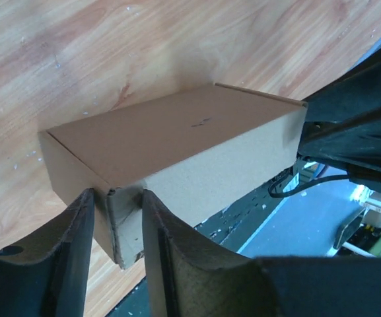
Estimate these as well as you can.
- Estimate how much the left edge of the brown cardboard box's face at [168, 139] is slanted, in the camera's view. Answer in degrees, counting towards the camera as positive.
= 2
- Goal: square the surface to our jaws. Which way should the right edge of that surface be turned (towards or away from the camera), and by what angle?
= Turn it away from the camera by 4 deg
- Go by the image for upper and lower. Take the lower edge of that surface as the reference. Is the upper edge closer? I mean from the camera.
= No
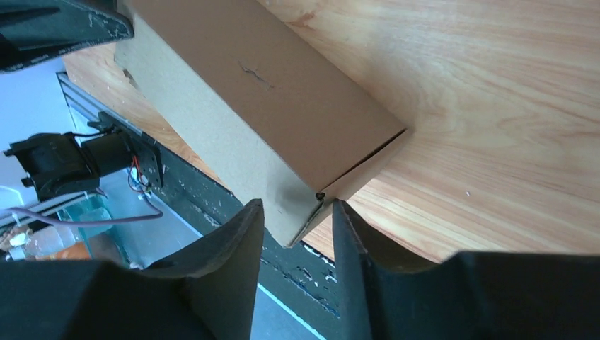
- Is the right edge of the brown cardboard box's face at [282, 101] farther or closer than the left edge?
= Farther
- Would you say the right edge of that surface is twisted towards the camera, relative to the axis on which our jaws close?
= No
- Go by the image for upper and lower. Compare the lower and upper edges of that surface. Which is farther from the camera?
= Upper
